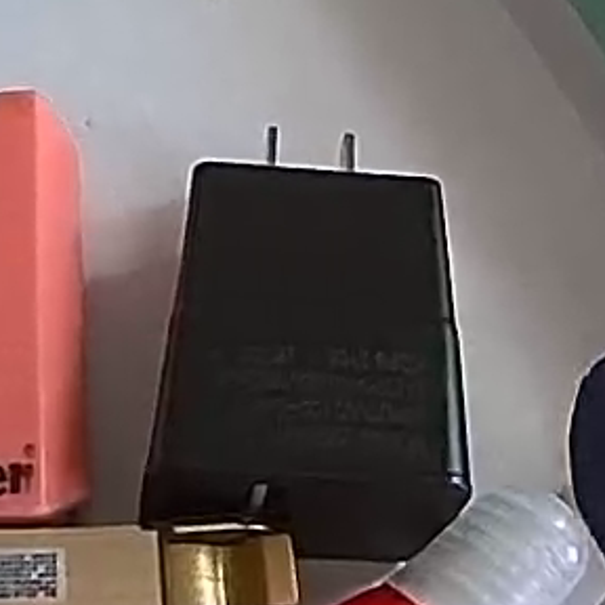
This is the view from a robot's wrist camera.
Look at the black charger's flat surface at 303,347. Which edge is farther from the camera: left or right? Right
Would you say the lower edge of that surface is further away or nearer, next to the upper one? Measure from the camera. Nearer
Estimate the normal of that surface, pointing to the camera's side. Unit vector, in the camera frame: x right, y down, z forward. x=0.13, y=-0.51, z=-0.85
